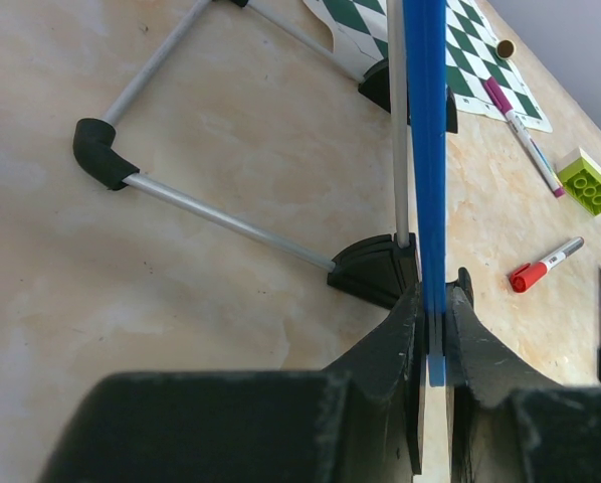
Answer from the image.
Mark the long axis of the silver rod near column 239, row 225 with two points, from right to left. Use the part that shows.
column 334, row 266 and column 125, row 177

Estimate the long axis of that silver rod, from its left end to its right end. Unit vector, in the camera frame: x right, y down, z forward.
[0.88, 0.40, 0.25]

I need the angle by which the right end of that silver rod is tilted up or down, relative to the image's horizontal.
23 degrees down

